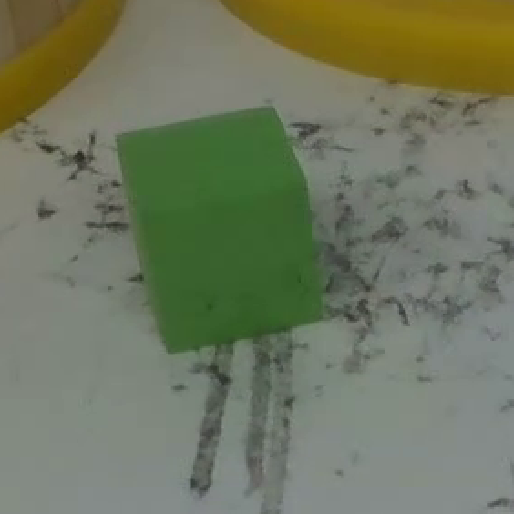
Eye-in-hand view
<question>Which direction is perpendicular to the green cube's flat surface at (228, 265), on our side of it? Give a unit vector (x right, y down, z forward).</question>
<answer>[0.14, 0.46, -0.88]</answer>
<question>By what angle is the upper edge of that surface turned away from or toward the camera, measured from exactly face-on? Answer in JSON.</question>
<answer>{"direction": "toward", "degrees": 28}</answer>
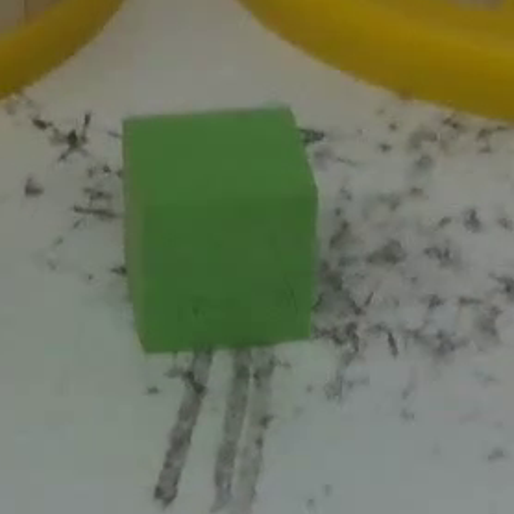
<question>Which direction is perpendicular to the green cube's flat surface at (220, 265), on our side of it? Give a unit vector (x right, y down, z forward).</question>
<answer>[0.13, 0.49, -0.86]</answer>
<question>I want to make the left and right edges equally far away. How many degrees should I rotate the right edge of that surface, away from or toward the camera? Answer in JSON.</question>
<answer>{"turn": "toward", "degrees": 7}</answer>
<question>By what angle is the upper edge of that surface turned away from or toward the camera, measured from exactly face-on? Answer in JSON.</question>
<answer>{"direction": "toward", "degrees": 30}</answer>
